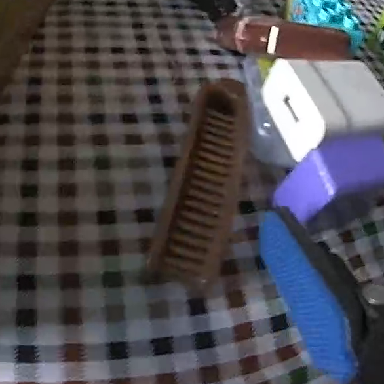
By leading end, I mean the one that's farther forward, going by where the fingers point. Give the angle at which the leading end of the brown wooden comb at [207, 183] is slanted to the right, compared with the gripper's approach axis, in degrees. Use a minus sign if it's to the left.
21
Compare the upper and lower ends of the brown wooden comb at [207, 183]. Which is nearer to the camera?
The lower end.
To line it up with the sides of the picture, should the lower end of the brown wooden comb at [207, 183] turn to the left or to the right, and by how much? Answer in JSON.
{"turn": "right", "degrees": 12}
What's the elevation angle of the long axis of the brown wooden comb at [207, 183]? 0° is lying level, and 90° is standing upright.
3 degrees.
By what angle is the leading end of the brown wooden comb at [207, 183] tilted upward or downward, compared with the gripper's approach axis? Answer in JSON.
{"direction": "up", "degrees": 30}
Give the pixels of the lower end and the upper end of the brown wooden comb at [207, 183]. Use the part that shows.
[182, 285] and [227, 78]
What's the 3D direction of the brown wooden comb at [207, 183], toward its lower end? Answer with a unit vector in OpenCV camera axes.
(-0.19, 0.81, -0.55)
